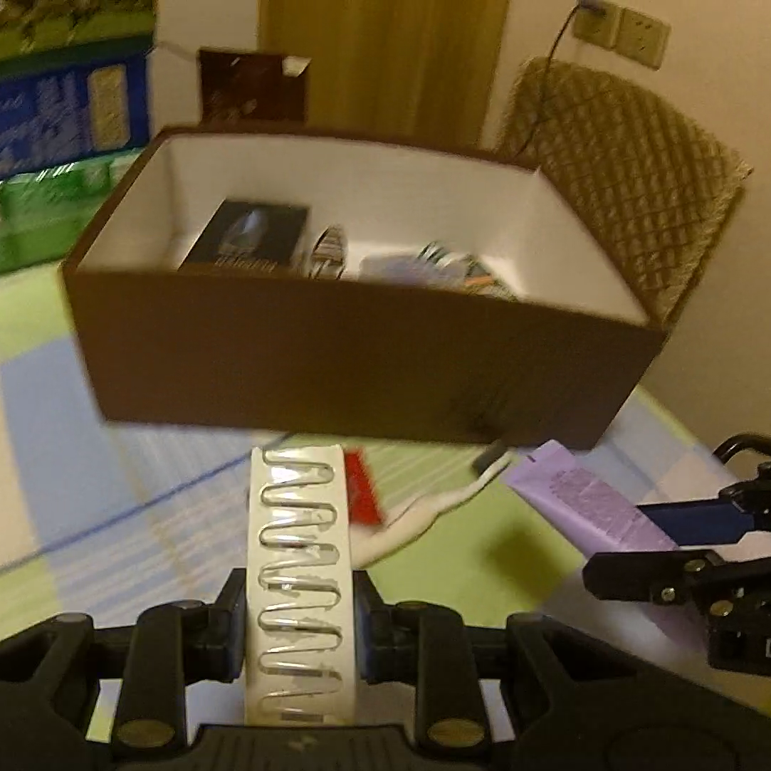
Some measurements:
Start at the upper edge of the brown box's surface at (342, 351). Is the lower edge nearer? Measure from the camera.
No.
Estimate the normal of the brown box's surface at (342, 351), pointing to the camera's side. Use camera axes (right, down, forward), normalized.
x=0.08, y=0.71, z=-0.70
